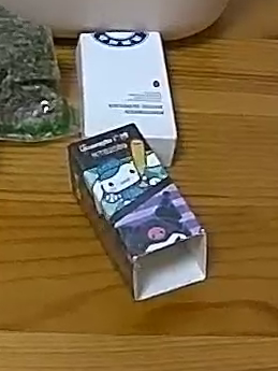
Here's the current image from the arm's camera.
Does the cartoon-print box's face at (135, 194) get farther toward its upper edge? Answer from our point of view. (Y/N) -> Y
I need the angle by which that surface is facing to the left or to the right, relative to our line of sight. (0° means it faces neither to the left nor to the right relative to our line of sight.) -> 1° right
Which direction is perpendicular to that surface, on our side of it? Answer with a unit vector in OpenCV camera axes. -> [0.01, -0.67, -0.74]
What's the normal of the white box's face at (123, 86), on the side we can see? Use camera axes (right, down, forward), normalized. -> [0.06, -0.70, -0.72]
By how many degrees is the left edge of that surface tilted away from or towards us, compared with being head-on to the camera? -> 4° towards
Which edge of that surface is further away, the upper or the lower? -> Upper
